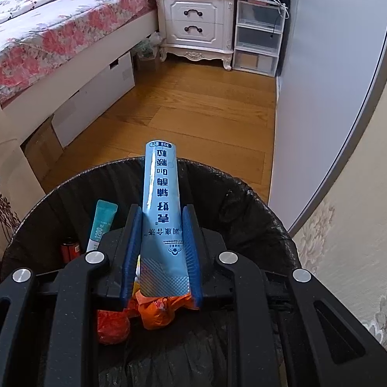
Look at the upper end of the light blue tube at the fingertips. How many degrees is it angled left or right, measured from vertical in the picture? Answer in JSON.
{"direction": "left", "degrees": 3}

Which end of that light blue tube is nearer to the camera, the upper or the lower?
The lower end

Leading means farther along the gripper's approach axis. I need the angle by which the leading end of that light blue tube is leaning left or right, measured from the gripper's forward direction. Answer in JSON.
{"direction": "left", "degrees": 3}

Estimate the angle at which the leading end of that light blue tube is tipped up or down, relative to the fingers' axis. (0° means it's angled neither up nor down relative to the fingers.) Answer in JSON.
{"direction": "up", "degrees": 35}

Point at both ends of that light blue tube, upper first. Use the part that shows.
(158,140) and (165,296)

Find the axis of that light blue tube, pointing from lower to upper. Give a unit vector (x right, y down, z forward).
[-0.12, -0.86, 0.50]

